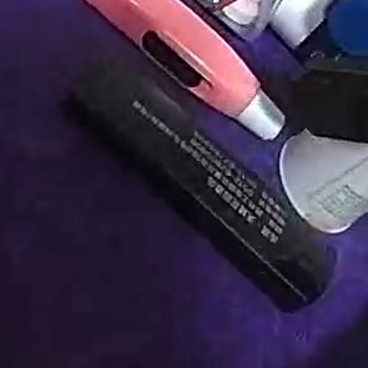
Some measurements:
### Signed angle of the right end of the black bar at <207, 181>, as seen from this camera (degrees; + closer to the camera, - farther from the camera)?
-13

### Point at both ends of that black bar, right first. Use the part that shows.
<321, 294> and <87, 71>

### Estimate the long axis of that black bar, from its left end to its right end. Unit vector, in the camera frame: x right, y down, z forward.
(0.73, 0.66, 0.19)

